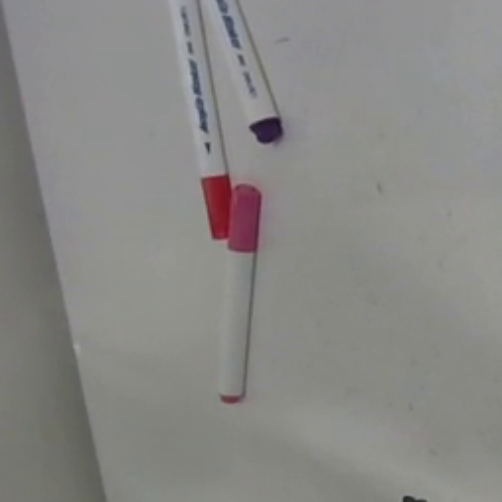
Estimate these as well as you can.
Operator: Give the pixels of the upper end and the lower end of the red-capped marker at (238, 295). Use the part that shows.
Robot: (248, 184) and (228, 402)
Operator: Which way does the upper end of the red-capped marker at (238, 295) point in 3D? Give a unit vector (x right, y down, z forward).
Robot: x=0.10, y=-0.86, z=-0.50
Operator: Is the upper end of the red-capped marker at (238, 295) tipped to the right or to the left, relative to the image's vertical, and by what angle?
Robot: 5° to the right.
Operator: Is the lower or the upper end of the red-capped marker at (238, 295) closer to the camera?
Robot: The upper end.
